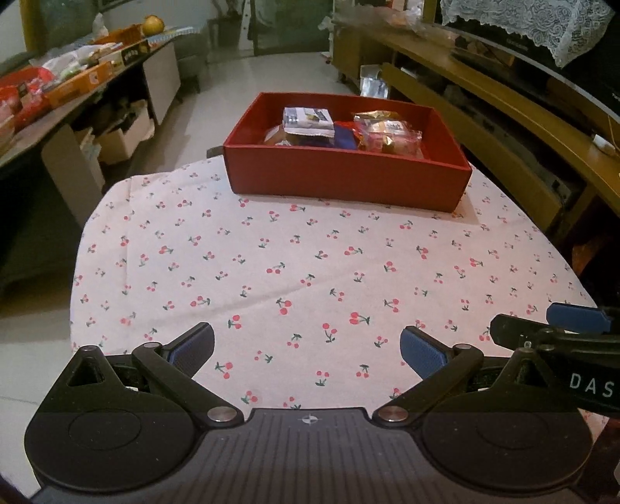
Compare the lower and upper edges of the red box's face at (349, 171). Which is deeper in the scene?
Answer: Lower
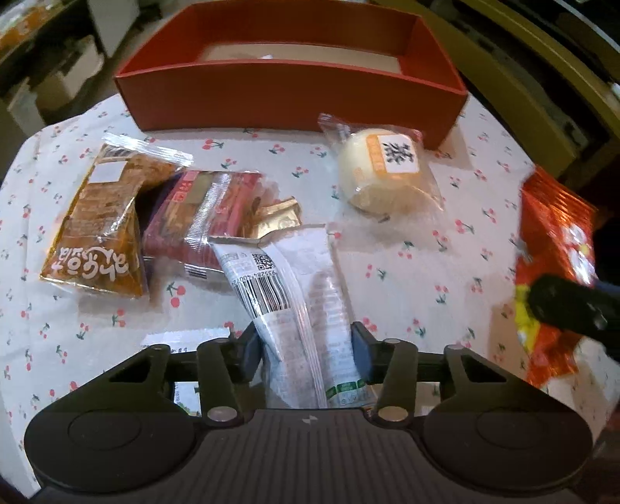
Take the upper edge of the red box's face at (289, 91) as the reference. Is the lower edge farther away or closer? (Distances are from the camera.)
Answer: Farther away
